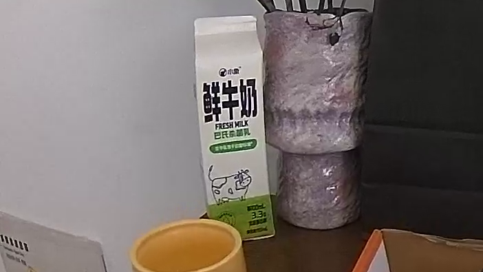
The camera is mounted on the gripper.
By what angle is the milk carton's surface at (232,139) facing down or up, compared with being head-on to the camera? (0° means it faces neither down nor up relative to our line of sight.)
14° down
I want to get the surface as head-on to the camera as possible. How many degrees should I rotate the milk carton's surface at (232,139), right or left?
turn it 8° left
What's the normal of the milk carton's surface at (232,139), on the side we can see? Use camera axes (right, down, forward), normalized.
x=0.14, y=0.23, z=-0.96
